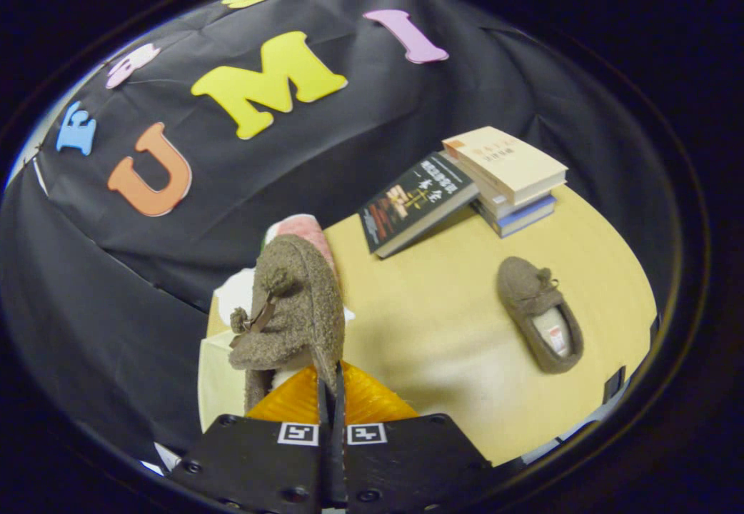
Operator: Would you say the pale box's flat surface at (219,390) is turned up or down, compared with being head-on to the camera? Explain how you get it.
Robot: Normal (right, down, forward): x=0.87, y=-0.48, z=-0.07
Result: up
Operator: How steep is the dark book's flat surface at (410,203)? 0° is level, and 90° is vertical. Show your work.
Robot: Normal (right, down, forward): x=-0.63, y=-0.37, z=-0.69
Up: x=-0.38, y=-0.59, z=-0.71
Result: 19°
